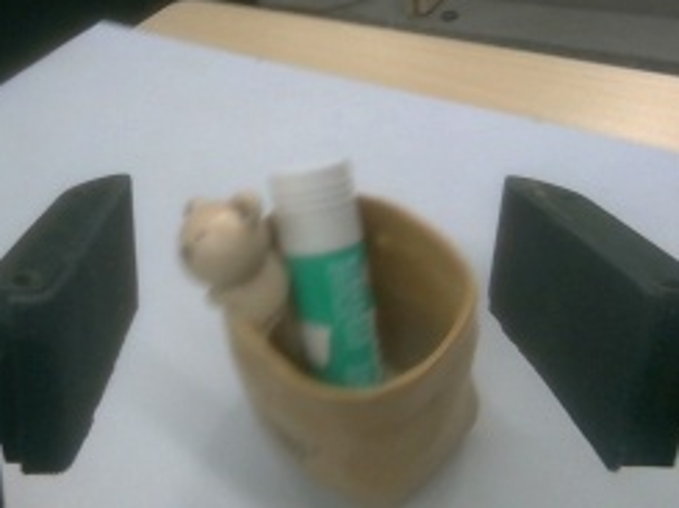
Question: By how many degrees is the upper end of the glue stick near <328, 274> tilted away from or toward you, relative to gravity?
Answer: 35 degrees away from me

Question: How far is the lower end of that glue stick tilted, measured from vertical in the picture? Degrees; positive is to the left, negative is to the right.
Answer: -12

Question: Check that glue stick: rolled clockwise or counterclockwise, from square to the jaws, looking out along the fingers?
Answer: Counterclockwise

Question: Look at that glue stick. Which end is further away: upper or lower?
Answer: The lower end

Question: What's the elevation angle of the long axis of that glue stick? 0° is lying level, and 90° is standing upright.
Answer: 55 degrees

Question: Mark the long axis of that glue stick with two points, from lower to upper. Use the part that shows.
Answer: <353, 388> and <305, 167>

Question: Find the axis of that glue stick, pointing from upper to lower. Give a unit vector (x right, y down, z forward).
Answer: [0.20, 0.95, 0.24]

